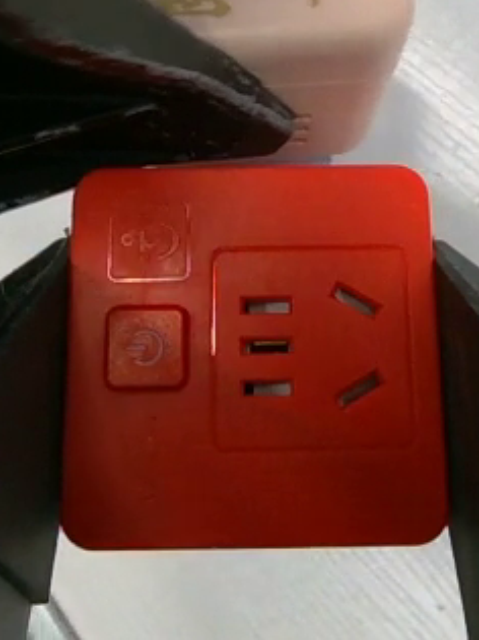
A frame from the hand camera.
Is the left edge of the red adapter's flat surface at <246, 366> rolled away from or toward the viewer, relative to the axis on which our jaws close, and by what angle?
toward the viewer by 1°
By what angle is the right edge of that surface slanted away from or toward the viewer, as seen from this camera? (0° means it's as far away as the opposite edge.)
0°
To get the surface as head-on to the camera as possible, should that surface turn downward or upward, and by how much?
turn it downward by 4°
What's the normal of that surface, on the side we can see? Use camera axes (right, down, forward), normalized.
x=-0.02, y=-0.13, z=-0.99
